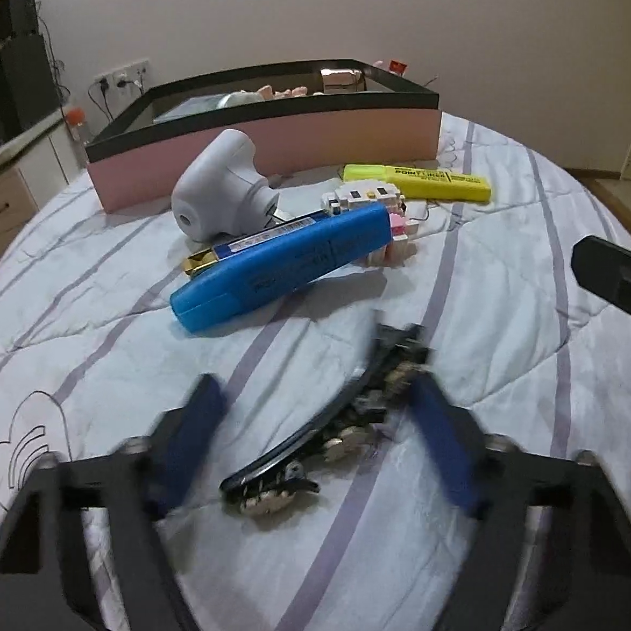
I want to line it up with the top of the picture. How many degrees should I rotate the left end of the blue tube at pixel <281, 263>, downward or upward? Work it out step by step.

Ends: left <174, 314>; right <389, 215>
Result: turn it upward by 25°

